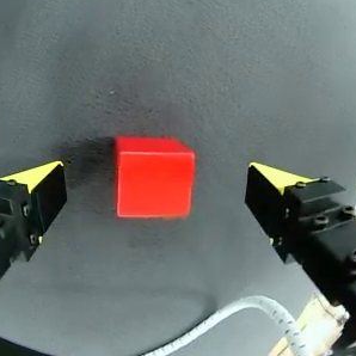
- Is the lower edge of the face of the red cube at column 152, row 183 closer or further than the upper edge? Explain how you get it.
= Normal (right, down, forward): x=0.27, y=0.37, z=-0.89
Result: further
